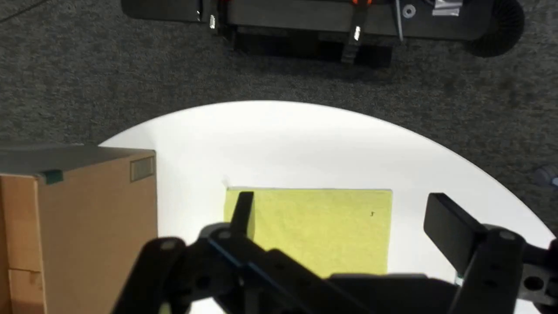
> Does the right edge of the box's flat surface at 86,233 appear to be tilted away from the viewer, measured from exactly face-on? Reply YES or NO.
YES
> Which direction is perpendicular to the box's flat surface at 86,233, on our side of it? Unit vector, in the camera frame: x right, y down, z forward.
x=0.99, y=0.05, z=-0.14
